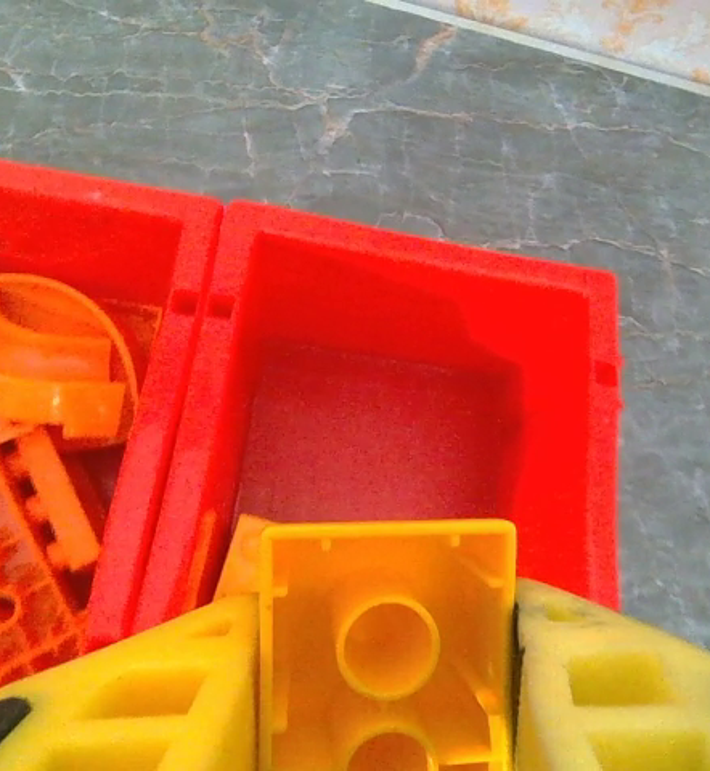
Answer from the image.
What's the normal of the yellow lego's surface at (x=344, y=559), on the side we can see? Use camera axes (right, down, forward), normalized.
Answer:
(0.07, 0.00, -1.00)
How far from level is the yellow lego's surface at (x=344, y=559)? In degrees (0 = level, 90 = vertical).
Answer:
20 degrees
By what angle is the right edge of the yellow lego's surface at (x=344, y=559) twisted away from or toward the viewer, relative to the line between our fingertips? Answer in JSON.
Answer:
{"direction": "away", "degrees": 8}
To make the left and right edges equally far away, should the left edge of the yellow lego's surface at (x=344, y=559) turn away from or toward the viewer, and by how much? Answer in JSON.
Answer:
{"turn": "away", "degrees": 3}
